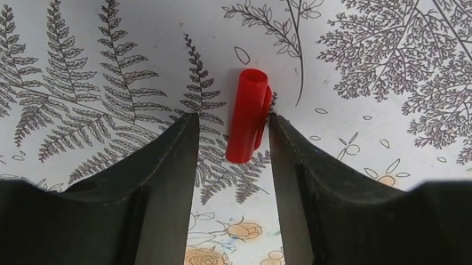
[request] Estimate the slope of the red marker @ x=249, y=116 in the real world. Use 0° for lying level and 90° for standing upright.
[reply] 1 degree.
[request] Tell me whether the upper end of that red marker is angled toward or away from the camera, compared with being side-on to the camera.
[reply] Toward.
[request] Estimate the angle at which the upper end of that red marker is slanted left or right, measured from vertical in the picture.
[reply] Right by 12 degrees.
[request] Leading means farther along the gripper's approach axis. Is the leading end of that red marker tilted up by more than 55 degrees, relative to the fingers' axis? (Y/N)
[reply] Y
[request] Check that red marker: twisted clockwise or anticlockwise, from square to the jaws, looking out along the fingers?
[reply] Clockwise.
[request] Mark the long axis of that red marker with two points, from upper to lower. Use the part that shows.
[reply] x=259, y=70 and x=239, y=163
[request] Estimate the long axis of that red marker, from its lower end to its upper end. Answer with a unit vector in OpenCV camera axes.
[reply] (0.14, -0.75, -0.64)
